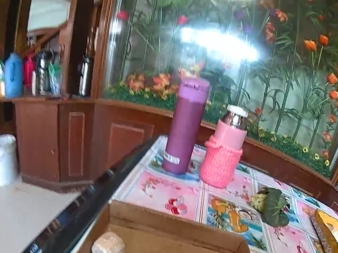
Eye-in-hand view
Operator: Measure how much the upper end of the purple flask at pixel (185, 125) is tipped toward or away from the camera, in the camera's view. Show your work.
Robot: Ends: upper (195, 77); lower (173, 173)
Axis, lower to upper (right, down, forward): [0.20, -0.95, -0.22]
Result: toward the camera by 12 degrees
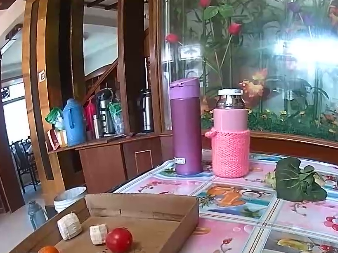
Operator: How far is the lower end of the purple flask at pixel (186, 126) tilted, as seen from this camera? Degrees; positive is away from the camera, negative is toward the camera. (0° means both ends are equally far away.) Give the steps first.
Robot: Ends: lower (189, 174); upper (183, 78)
Axis, upper to lower (right, down, forward): [0.10, 0.99, 0.07]
Result: 4
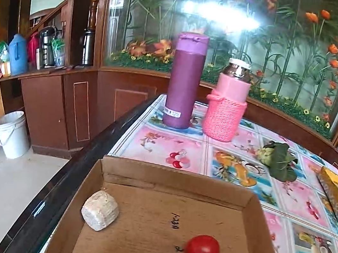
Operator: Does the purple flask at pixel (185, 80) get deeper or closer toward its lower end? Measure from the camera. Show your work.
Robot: Ends: lower (173, 128); upper (197, 33)
Axis, upper to lower (right, down, forward): [-0.21, 0.90, 0.38]
Result: deeper
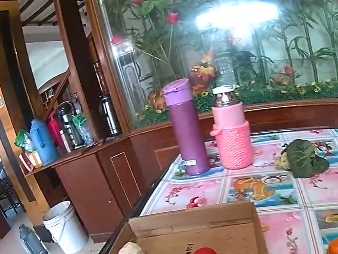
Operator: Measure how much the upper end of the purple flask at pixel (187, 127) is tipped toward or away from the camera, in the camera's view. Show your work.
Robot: Ends: upper (175, 80); lower (199, 174)
Axis, lower to upper (right, down, forward): [-0.27, -0.95, -0.17]
Result: toward the camera by 11 degrees
